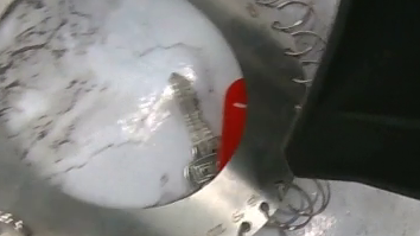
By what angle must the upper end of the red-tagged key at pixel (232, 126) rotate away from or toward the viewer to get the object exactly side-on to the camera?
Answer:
turn it toward the viewer by 14 degrees
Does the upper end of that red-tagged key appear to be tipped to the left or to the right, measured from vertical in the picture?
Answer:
to the right
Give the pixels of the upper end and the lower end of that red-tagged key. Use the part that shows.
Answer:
(241, 79) and (224, 171)
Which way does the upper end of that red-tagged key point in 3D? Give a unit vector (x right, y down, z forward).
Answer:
x=0.21, y=-0.95, z=0.25
